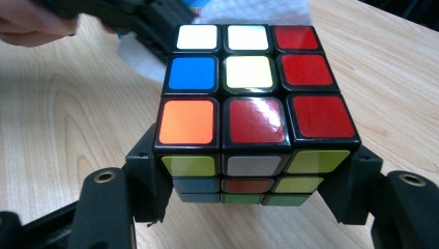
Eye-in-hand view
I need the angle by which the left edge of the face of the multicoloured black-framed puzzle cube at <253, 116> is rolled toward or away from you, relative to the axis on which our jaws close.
Away from me by 1 deg
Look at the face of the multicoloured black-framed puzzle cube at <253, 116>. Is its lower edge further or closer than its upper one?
Closer
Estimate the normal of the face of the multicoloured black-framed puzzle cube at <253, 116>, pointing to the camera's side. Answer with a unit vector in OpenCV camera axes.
x=-0.01, y=-0.54, z=-0.84
